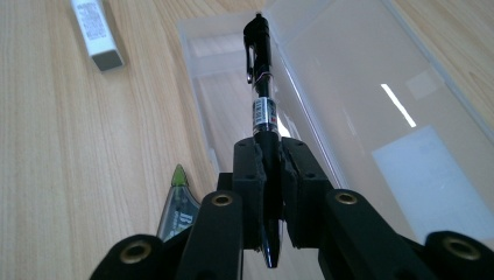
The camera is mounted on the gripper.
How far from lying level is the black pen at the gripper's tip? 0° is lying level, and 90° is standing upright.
1°
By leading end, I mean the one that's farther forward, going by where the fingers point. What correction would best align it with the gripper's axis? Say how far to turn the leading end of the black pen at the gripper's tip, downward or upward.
turn it downward by 47°
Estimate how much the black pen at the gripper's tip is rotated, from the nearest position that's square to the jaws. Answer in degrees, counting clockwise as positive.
-4
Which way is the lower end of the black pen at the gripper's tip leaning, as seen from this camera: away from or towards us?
towards us
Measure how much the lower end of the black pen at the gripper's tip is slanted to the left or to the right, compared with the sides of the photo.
to the right by 6°
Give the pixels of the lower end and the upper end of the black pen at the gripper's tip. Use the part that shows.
(280, 267) and (255, 13)
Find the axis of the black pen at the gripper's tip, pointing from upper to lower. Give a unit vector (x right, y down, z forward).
(0.05, 0.90, -0.42)
